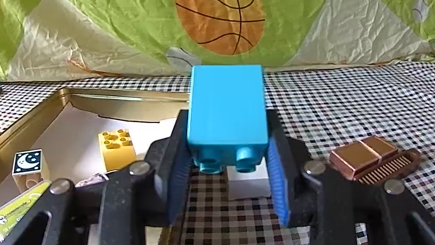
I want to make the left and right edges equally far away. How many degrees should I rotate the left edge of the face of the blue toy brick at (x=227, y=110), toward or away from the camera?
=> Turn it 1 deg toward the camera
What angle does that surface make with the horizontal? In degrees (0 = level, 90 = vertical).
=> 34 deg
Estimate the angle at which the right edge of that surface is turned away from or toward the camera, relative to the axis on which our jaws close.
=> 2 deg toward the camera
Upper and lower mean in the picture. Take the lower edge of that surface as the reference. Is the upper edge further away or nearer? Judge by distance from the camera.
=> Further away
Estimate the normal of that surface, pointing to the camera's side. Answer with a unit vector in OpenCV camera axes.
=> [-0.05, -0.41, -0.91]
